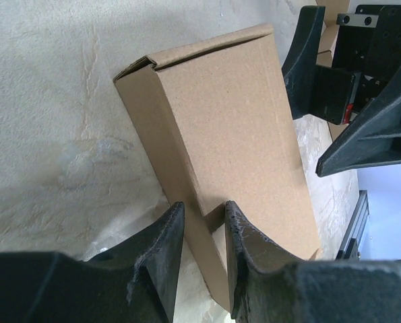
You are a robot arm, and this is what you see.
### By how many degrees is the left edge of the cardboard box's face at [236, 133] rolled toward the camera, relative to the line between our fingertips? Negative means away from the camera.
39

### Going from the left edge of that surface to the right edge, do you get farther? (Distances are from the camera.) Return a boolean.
true

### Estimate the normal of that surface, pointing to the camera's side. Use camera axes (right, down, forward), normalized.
x=0.59, y=0.08, z=-0.81

